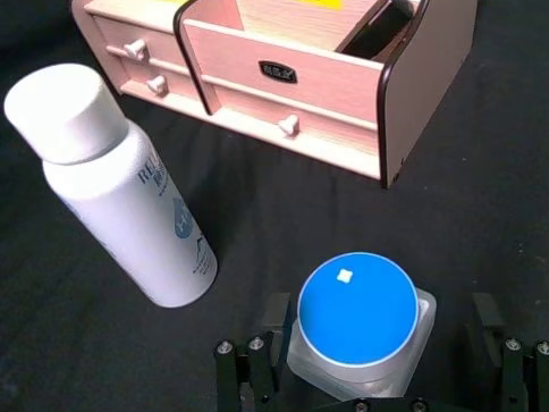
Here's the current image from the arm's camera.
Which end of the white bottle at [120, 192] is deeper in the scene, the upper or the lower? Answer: the lower end
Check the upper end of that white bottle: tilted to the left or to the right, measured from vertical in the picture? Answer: to the left
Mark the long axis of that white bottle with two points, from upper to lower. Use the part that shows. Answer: [36, 71] and [195, 299]
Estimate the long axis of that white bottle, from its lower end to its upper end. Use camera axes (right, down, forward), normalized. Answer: [-0.24, -0.66, -0.72]
